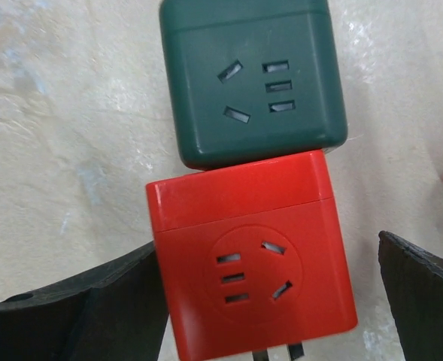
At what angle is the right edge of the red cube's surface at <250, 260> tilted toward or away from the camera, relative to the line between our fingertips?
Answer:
away from the camera by 2°
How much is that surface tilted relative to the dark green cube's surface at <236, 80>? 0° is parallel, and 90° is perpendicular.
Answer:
2°
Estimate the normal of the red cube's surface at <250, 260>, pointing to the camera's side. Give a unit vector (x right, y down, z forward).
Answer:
[-0.14, -0.02, -0.99]
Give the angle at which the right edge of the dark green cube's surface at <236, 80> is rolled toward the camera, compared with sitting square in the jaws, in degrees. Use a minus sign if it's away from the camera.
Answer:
-1
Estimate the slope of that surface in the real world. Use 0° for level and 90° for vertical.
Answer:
1°
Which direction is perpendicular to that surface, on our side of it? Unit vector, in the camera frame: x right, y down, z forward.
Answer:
[-0.18, 0.00, -0.98]
